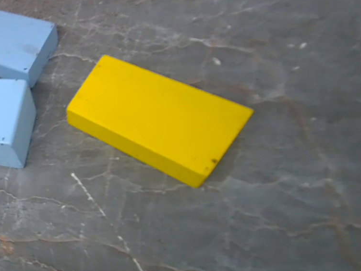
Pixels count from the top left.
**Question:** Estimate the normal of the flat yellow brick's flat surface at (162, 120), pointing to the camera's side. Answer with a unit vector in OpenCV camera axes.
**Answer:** (0.18, -0.42, -0.89)

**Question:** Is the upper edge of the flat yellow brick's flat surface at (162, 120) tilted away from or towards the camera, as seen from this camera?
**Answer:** away from the camera

